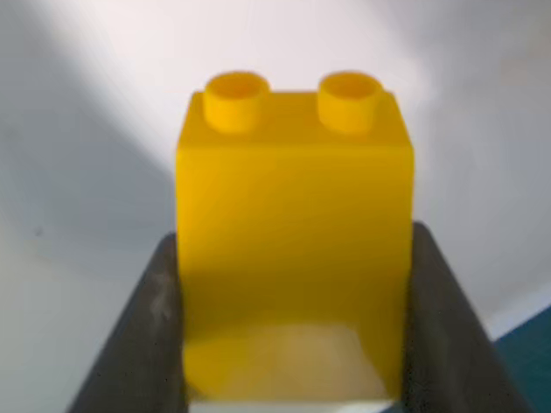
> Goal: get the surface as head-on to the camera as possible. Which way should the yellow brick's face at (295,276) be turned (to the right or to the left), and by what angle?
Turn it 3 deg to the left.
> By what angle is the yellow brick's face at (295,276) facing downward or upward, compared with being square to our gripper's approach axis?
18 deg upward.
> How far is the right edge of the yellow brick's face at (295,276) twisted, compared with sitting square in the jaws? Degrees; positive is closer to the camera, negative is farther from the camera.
-1
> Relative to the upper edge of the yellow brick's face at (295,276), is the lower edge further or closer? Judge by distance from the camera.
Further.
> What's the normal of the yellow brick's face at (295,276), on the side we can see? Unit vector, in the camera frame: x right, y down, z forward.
x=0.02, y=0.54, z=-0.84
